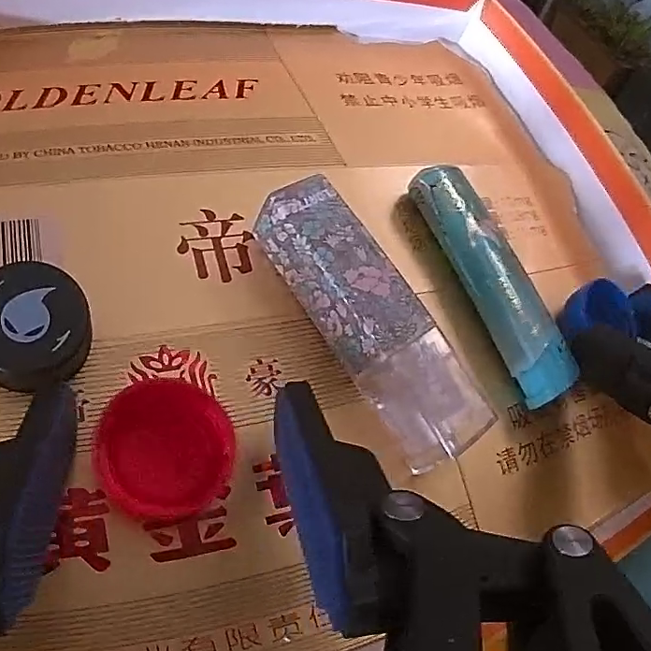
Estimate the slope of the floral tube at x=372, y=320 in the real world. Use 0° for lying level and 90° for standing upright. 5 degrees
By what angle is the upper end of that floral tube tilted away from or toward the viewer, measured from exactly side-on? 7 degrees away
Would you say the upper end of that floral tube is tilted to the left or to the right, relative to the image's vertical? Left
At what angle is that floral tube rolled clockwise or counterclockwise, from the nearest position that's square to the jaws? 35 degrees CCW
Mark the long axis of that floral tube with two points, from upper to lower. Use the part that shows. x=282, y=185 and x=456, y=457
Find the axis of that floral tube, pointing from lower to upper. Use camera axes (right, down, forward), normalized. x=-0.53, y=-0.83, z=0.15
